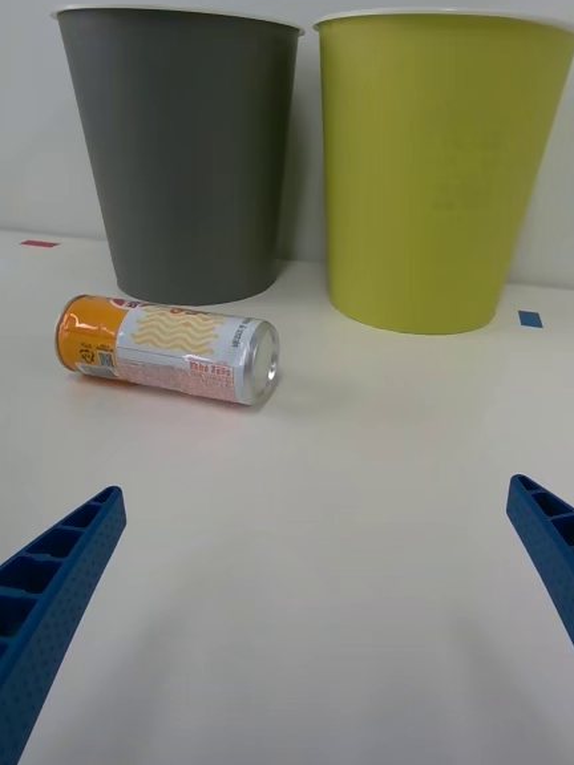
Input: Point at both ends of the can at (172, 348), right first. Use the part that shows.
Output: (277, 368) and (56, 326)
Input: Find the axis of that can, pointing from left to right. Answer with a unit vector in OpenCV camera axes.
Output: [0.94, 0.19, -0.27]
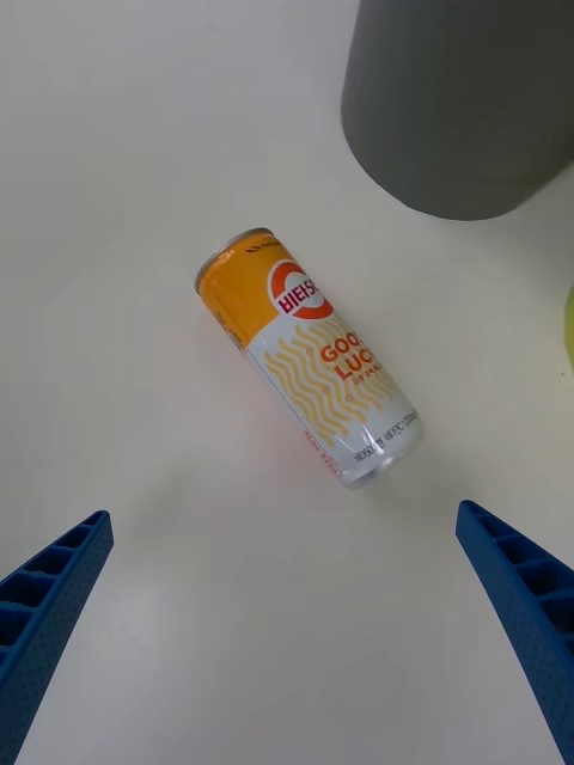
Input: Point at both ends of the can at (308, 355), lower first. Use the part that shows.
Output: (390, 465) and (226, 244)
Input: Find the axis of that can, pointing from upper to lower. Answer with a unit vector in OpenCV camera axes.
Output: [0.58, 0.80, -0.13]
